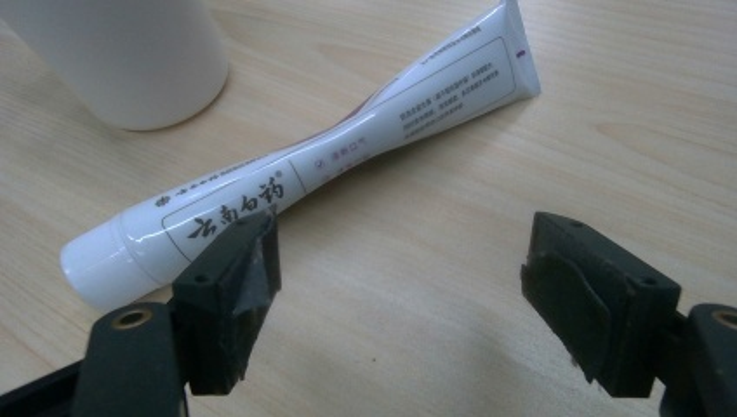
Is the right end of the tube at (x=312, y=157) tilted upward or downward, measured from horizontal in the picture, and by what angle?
27 degrees up
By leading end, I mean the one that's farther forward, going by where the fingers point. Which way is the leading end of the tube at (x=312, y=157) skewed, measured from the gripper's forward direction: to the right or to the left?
Right
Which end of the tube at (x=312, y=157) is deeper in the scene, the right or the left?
Right
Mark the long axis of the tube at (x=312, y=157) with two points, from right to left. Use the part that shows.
(x=534, y=43) and (x=69, y=284)
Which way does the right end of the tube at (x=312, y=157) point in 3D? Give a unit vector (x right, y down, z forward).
[0.84, -0.49, 0.25]
